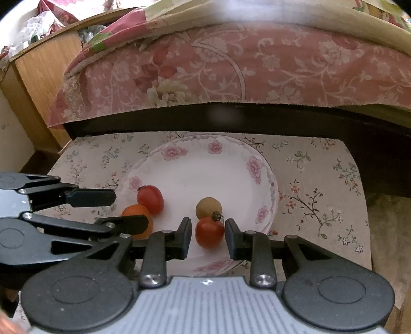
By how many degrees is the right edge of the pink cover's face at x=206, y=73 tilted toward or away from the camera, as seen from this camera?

21 degrees toward

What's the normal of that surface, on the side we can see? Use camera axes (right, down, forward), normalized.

[-0.35, 0.44, -0.82]

